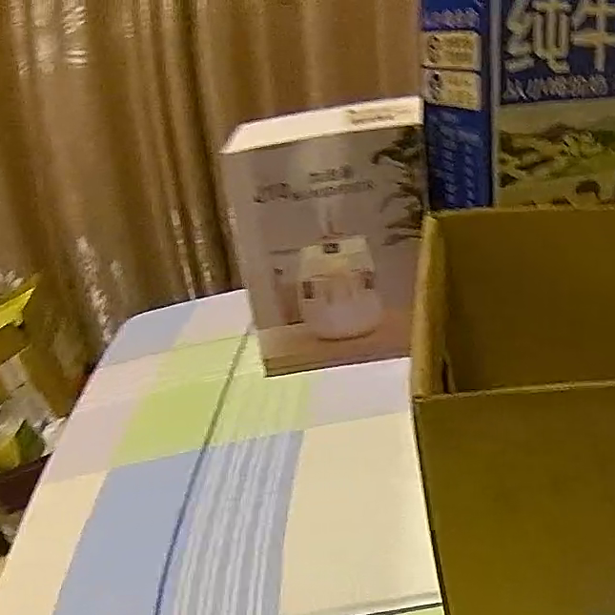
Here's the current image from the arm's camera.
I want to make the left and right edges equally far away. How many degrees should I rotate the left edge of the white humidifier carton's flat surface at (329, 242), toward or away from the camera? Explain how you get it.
Normal (right, down, forward): (-0.11, 0.41, -0.91)
Result: turn it 6° toward the camera
